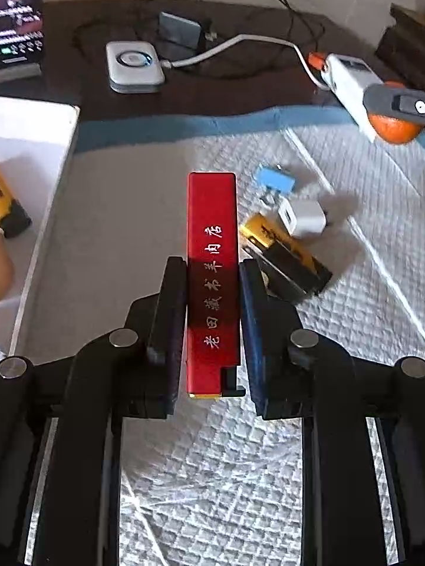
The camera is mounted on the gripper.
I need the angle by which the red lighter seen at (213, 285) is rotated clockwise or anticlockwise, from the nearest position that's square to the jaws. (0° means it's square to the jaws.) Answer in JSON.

{"direction": "anticlockwise", "degrees": 2}

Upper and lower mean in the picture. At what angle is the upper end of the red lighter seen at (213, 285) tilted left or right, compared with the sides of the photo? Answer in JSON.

{"direction": "left", "degrees": 1}

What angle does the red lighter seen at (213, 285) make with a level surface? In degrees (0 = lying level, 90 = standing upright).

14 degrees.

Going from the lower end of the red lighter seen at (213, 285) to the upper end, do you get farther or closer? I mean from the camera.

Farther.

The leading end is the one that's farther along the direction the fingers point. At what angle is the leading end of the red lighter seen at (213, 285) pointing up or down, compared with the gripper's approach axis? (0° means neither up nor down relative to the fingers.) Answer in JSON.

{"direction": "up", "degrees": 46}

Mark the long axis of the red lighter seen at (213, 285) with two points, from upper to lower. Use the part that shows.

(210, 172) and (215, 397)

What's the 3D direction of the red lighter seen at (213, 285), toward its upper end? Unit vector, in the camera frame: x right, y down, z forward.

x=-0.02, y=-0.97, z=0.23

